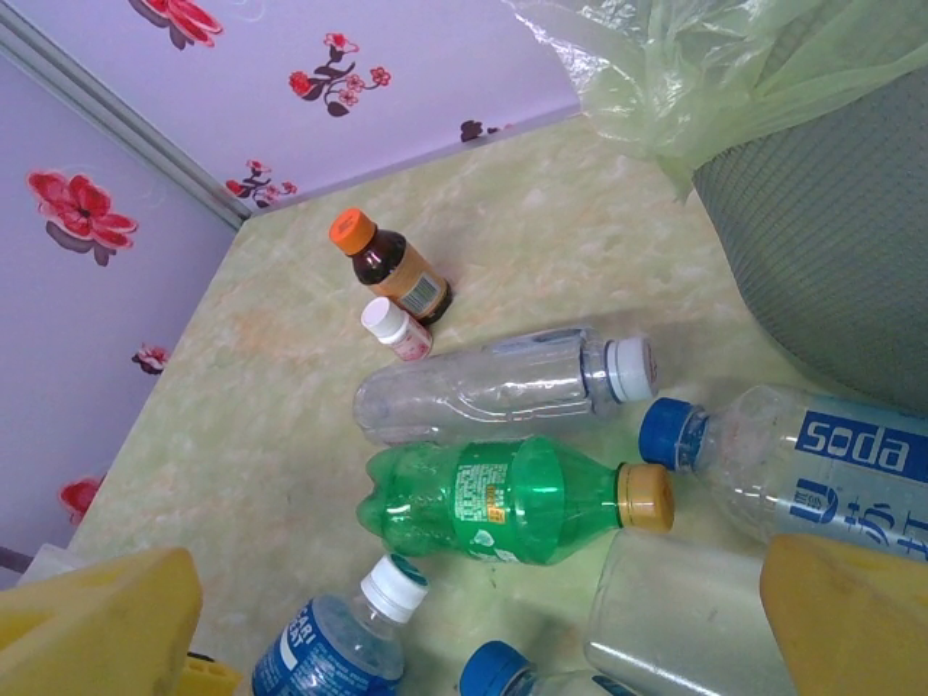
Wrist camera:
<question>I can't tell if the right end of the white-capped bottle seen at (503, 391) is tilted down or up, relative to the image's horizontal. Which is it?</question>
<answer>Up.</answer>
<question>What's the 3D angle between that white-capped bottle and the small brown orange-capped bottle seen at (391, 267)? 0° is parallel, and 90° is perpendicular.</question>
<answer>78°.</answer>
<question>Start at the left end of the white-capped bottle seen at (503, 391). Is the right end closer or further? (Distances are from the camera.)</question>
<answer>Closer.</answer>
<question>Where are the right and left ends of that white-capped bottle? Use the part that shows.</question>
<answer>(656, 367) and (354, 415)</answer>
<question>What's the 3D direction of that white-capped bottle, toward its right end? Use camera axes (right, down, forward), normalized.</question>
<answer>x=0.86, y=-0.18, z=-0.49</answer>
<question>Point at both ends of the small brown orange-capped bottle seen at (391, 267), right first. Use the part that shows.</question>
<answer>(444, 311) and (335, 220)</answer>
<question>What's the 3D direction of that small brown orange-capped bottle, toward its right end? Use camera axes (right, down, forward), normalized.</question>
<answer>x=0.65, y=0.53, z=0.54</answer>
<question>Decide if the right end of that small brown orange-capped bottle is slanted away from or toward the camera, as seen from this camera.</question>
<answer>Away.</answer>
